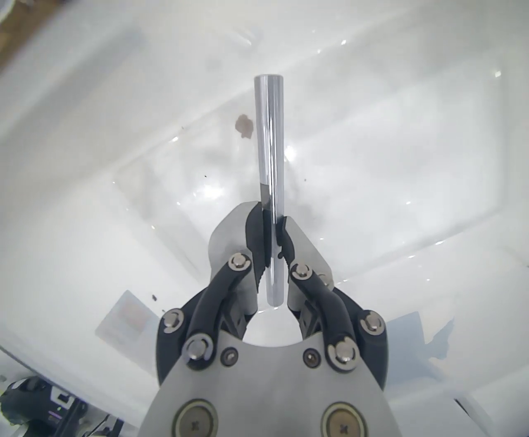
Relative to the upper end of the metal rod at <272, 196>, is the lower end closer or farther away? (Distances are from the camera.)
farther away

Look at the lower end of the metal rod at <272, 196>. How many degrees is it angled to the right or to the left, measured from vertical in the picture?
1 degree right

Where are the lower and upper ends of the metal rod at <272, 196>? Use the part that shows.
<274, 306> and <269, 74>

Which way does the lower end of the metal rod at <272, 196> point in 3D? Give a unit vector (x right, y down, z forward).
[0.03, 0.93, 0.37]

